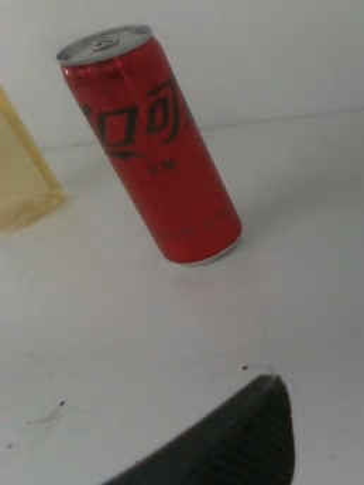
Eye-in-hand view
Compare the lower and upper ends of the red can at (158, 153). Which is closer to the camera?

upper

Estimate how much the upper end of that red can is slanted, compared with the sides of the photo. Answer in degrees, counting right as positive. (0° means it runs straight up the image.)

-27

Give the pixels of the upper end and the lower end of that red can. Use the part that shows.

(98, 33) and (213, 260)

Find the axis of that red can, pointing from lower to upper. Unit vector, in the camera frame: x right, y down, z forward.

x=-0.38, y=-0.78, z=-0.50

